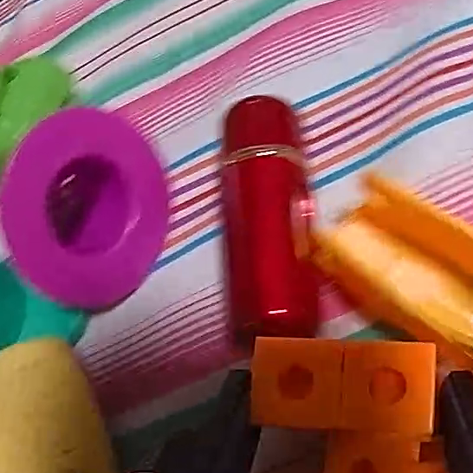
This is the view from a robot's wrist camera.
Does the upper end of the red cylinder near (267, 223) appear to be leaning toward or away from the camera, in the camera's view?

away

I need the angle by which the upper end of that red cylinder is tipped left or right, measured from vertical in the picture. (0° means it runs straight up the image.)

4 degrees left

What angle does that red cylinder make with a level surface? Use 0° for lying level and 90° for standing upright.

4 degrees

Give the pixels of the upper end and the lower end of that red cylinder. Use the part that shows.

(260, 95) and (277, 350)

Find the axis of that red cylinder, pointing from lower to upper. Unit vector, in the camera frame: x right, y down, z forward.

(-0.04, -0.94, 0.35)

